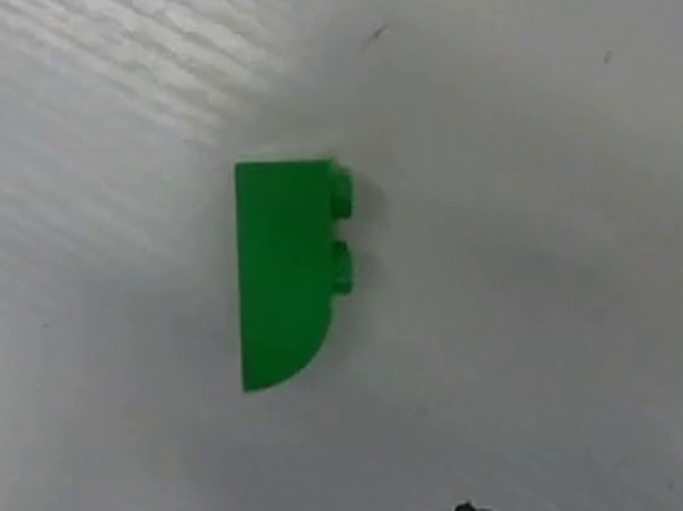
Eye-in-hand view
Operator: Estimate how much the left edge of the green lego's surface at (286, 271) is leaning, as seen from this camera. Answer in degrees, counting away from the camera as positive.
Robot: -1
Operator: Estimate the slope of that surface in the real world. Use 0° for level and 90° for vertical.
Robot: 1 deg.
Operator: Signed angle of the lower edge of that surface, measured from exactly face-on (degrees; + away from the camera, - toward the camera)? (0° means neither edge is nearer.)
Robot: 8
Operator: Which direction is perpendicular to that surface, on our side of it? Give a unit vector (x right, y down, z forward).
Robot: [0.07, 0.12, -0.99]
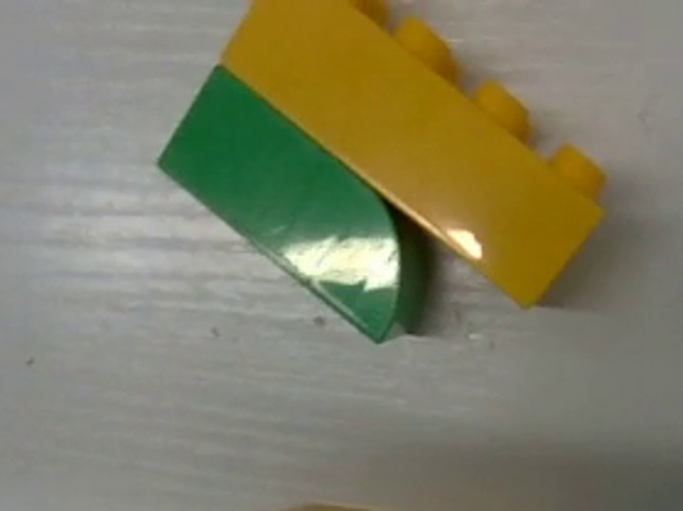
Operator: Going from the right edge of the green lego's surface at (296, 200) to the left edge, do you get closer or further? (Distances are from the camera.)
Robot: Further.
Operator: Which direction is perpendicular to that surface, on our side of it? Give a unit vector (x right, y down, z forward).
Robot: [-0.22, -0.01, -0.97]
